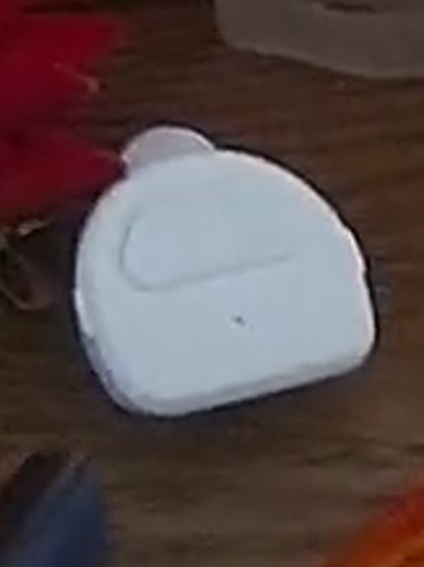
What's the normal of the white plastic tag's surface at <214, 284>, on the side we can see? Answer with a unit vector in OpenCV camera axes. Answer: (0.13, -0.46, -0.88)
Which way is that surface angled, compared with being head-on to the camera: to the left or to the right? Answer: Right.
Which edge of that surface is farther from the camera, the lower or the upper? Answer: Upper.
